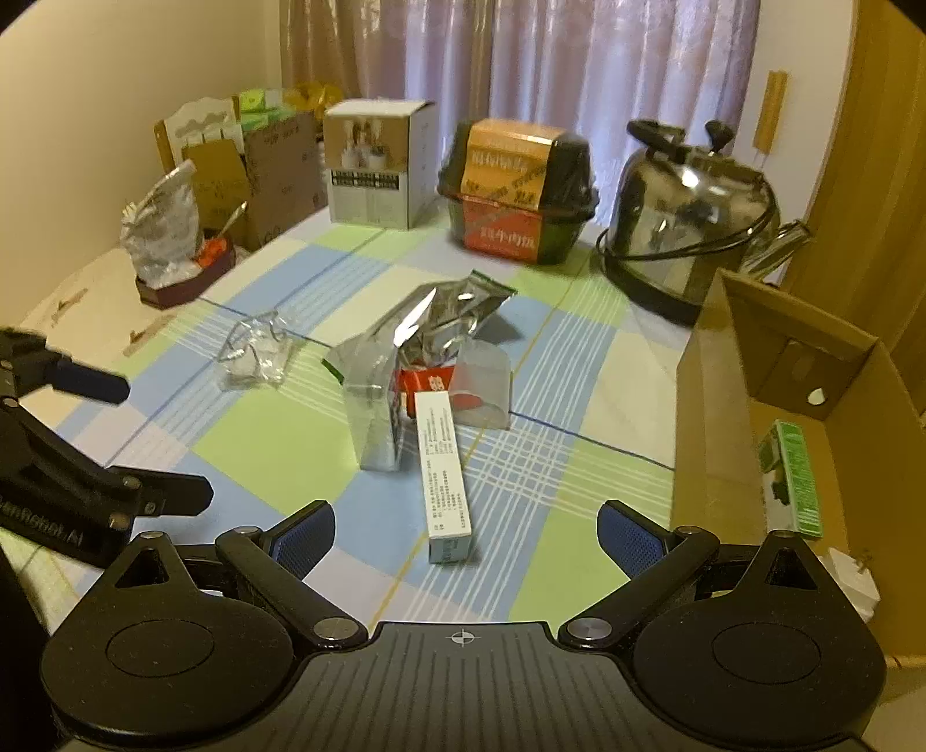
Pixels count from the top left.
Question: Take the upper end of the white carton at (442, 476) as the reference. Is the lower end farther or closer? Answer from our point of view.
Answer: Closer

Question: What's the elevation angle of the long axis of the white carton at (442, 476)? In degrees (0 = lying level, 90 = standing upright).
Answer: 2°

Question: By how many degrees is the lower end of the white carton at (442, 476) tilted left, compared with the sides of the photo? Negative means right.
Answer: -8

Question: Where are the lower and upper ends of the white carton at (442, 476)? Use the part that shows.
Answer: (454, 561) and (430, 390)

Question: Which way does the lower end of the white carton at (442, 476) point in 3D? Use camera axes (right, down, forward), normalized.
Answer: x=0.14, y=0.67, z=-0.73

